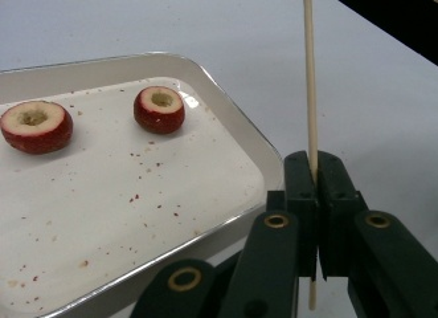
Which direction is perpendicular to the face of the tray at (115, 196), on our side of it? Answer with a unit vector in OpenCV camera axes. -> [0.10, -0.64, -0.76]
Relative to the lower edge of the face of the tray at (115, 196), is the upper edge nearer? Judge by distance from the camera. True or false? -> False.
